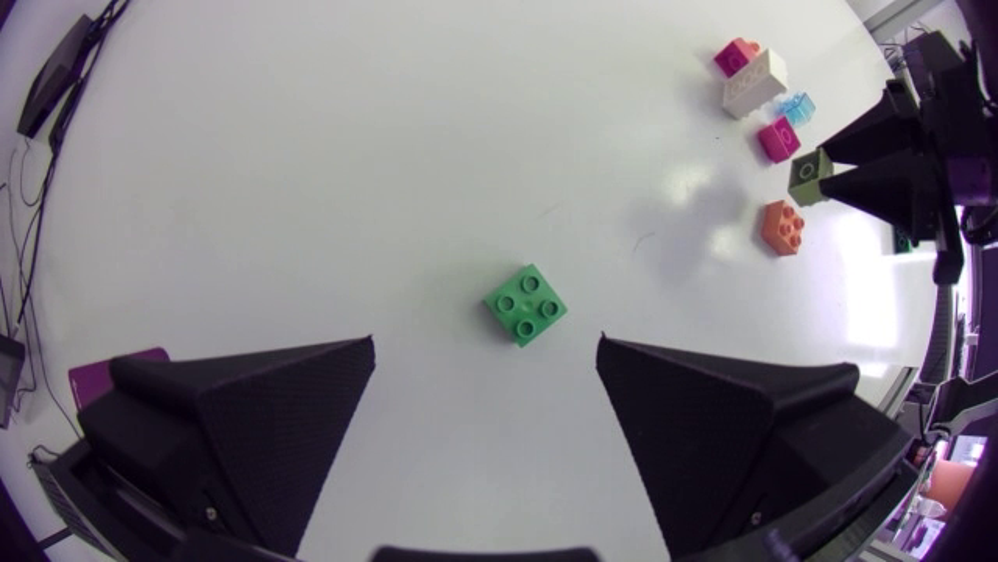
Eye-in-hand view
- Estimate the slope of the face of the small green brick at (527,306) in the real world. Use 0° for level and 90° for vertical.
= 2 degrees
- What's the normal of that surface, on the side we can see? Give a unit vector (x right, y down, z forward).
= x=0.06, y=-0.05, z=-1.00
